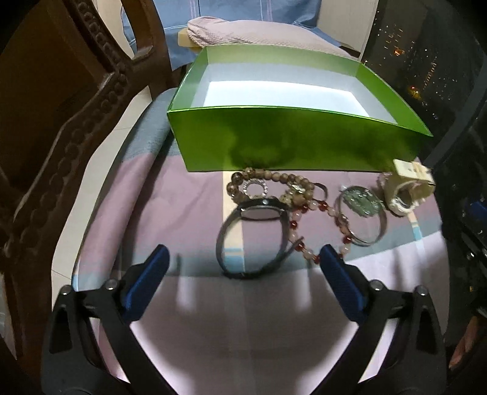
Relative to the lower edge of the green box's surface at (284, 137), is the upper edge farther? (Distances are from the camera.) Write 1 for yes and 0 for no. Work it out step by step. Normal (right, down, forward): (0.02, 0.86, -0.50)
Result: 0
